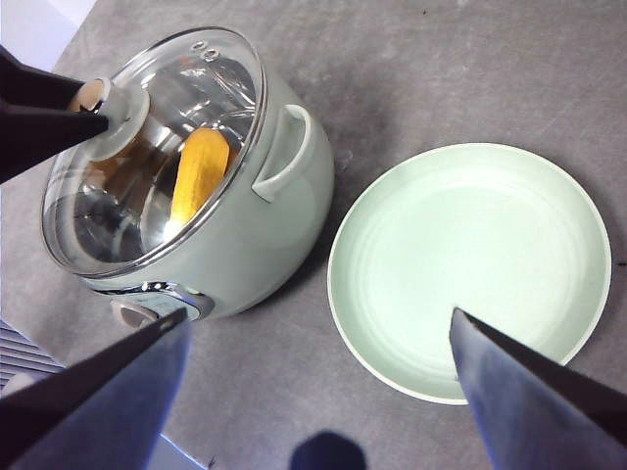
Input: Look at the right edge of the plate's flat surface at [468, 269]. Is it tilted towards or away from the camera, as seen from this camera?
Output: towards the camera
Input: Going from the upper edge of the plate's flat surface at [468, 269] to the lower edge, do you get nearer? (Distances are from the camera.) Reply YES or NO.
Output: YES
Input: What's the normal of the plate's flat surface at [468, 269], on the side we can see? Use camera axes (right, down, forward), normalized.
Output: x=-0.49, y=-0.38, z=-0.78
